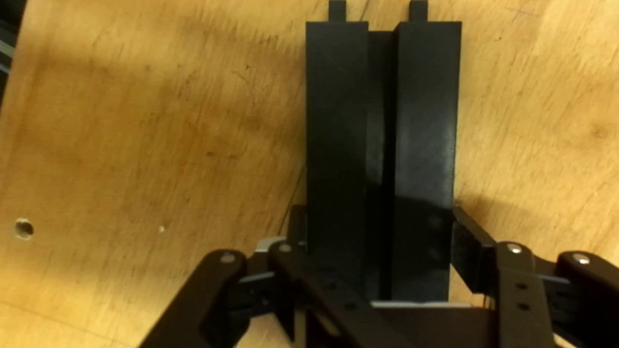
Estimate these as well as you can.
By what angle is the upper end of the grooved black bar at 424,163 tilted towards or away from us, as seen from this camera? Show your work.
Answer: Ends: upper 427,20; lower 422,302
Axis, lower to upper (right, down, forward): x=-0.03, y=-0.99, z=-0.13
Result: 7° towards us
